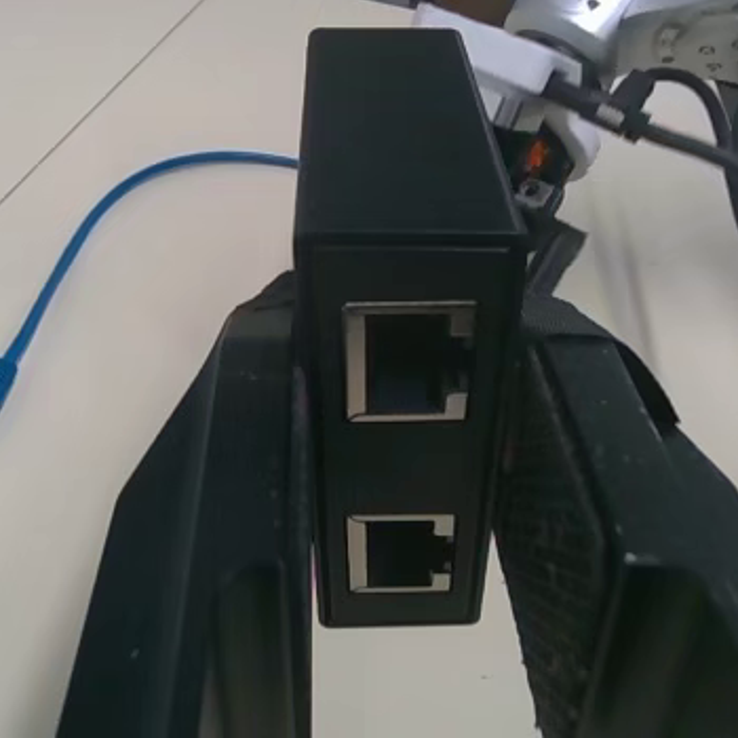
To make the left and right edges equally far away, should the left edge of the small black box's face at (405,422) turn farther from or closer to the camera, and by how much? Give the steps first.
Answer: Normal (right, down, forward): (0.04, 0.61, -0.79)
Result: Turn it farther from the camera by 6°
